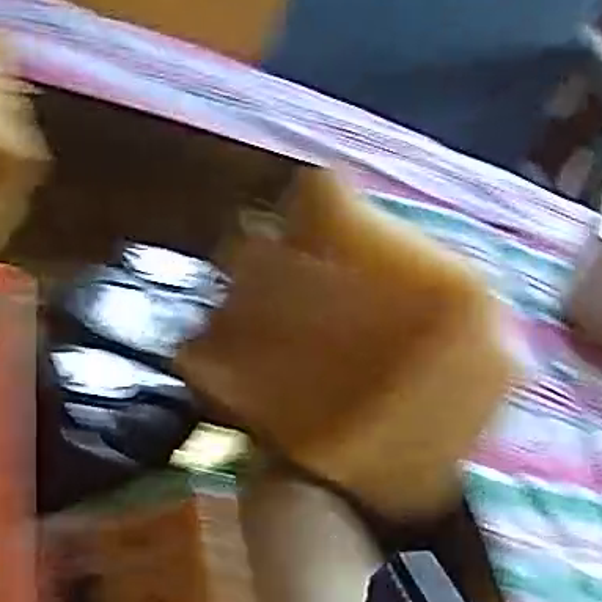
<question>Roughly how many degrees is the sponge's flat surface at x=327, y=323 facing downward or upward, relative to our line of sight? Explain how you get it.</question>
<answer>Normal (right, down, forward): [-0.34, -0.51, -0.79]
Result: 32° upward</answer>
